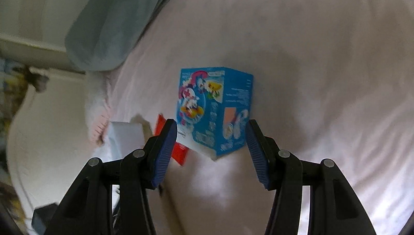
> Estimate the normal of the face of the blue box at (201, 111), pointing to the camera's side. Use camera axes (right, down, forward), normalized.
(-0.69, 0.07, -0.72)
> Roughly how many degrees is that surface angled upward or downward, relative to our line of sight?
Down by 3 deg.
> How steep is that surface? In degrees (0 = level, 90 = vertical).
2 deg.
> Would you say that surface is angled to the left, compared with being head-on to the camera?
Yes.
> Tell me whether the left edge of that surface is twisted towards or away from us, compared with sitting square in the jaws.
Away.
